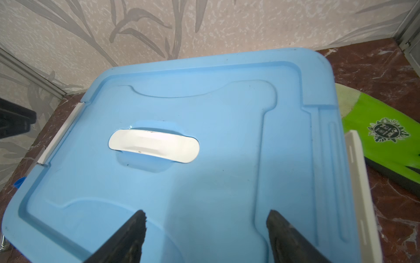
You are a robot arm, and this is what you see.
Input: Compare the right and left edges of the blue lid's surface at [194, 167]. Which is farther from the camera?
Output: Left
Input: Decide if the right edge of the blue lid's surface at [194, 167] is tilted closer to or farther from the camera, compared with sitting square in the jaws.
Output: Closer
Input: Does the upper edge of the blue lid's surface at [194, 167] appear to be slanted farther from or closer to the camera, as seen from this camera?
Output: Farther
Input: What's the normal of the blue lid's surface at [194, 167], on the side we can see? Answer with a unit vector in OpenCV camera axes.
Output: x=-0.26, y=-0.47, z=-0.84
